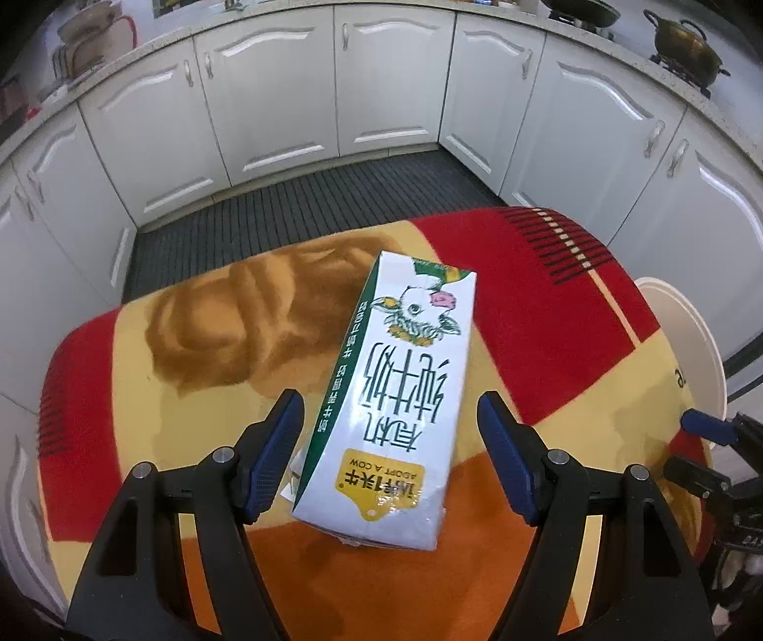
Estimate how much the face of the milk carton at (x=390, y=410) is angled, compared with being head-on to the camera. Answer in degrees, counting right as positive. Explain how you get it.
Normal (right, down, forward): x=0.04, y=-0.53, z=-0.85
Result: 4

